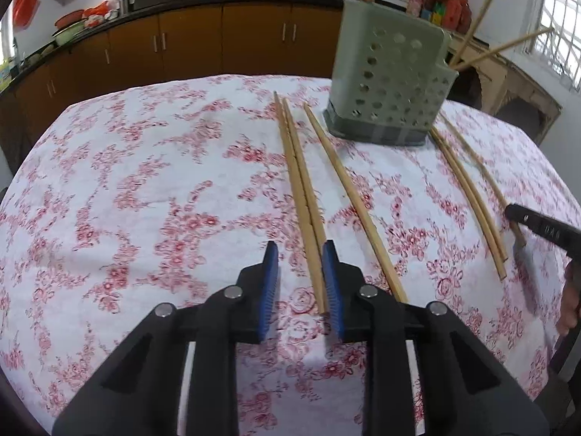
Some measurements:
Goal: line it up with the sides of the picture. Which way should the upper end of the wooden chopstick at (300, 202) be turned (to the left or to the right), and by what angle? Turn it right by 13 deg.
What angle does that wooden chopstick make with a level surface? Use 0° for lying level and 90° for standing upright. 0 deg.
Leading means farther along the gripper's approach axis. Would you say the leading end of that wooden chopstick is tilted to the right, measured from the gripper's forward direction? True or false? False.
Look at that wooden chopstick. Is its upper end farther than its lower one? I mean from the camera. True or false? True.
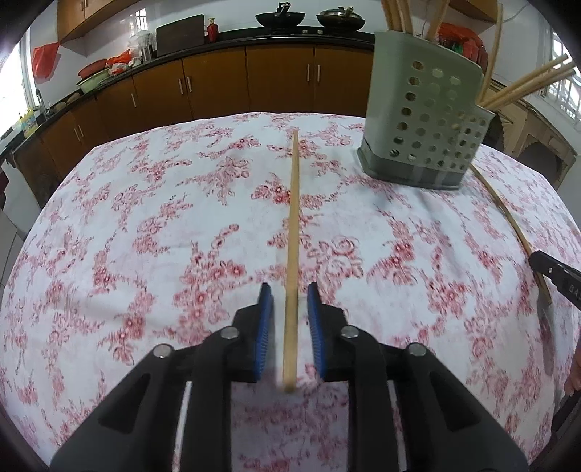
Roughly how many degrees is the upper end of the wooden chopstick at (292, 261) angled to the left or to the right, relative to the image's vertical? Right by 2 deg.
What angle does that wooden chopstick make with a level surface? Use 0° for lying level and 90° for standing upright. 0 deg.
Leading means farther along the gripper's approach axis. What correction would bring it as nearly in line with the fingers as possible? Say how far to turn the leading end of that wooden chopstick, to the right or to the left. Turn it left by 2 deg.
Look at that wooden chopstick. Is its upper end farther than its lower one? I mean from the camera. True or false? True.
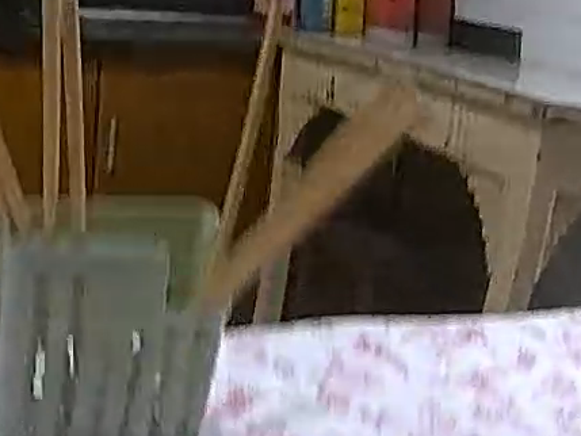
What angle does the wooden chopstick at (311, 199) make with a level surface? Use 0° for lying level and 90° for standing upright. 54 deg.
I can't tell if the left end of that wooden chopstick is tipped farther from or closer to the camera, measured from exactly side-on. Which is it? Farther.
